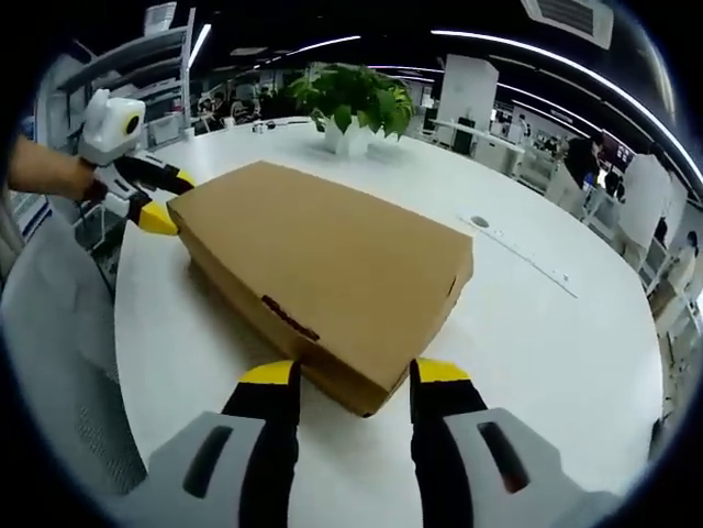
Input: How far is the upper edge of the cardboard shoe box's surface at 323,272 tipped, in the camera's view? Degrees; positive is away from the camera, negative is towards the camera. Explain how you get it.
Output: Normal (right, down, forward): (0.04, -0.74, -0.68)
Result: 45
